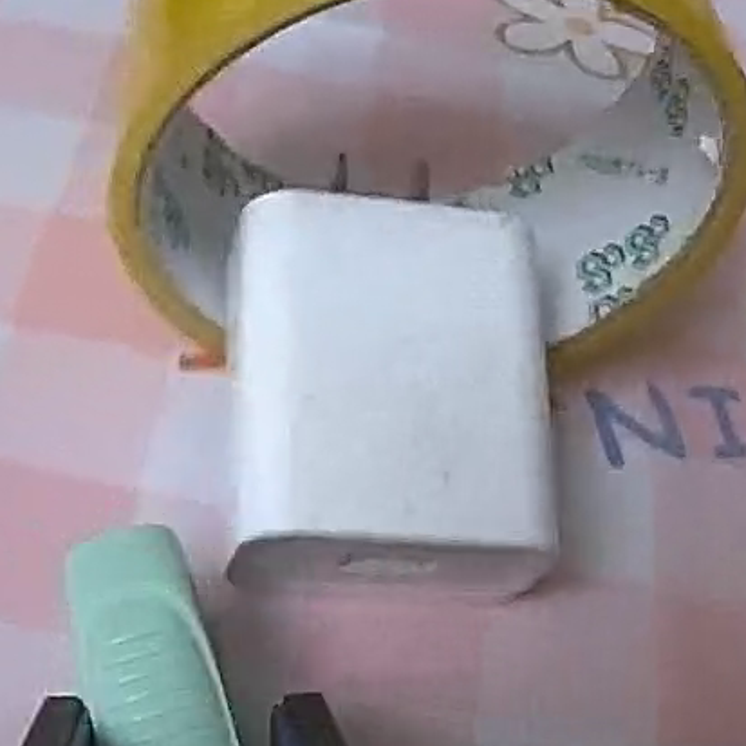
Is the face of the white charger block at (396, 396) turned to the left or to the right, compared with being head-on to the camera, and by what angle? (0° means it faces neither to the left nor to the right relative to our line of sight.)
To the right by 12°
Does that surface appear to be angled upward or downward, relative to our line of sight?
Upward
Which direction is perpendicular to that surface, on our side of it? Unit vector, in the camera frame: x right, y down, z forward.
x=0.17, y=-0.39, z=-0.90
